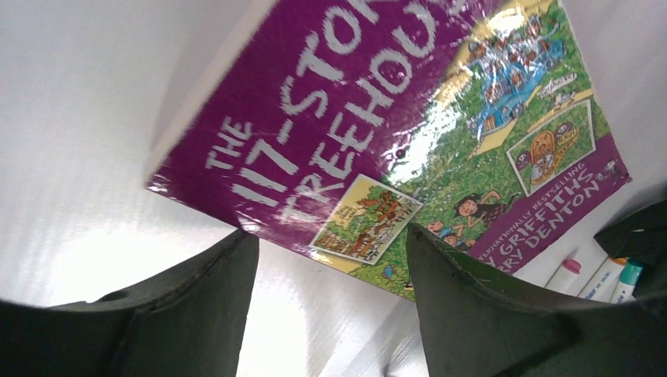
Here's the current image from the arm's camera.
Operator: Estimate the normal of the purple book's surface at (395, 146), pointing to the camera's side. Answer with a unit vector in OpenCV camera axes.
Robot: (0.29, 0.48, -0.83)
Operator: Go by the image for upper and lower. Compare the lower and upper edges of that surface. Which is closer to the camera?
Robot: Upper
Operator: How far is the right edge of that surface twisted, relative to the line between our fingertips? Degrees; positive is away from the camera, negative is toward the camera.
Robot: 17
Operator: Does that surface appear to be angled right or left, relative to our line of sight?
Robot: Right
